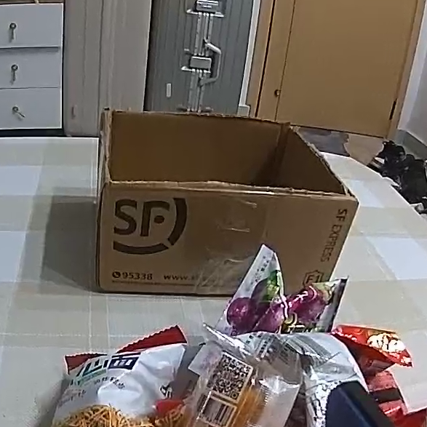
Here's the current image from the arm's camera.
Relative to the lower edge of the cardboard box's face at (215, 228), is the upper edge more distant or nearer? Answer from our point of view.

nearer

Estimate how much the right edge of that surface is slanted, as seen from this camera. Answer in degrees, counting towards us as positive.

-10

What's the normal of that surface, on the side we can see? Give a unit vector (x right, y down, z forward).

(0.15, 0.45, -0.88)

